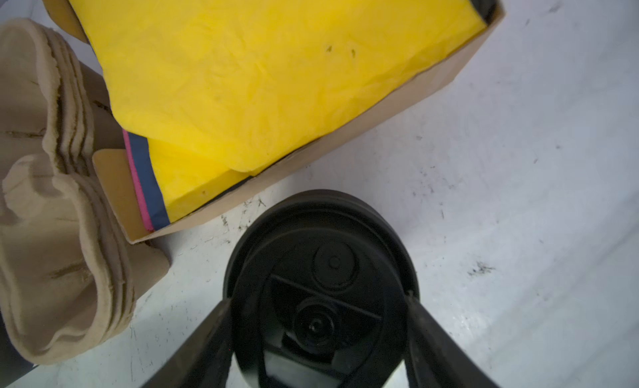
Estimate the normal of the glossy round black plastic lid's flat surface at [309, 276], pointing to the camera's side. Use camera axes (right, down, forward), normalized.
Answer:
[-0.07, 0.04, -1.00]
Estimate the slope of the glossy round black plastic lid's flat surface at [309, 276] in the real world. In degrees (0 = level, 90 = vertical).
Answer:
10°
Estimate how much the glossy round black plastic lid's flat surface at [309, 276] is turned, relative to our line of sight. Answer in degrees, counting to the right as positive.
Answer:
-7
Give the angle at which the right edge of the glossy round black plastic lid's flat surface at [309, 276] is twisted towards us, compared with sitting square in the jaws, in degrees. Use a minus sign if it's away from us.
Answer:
5
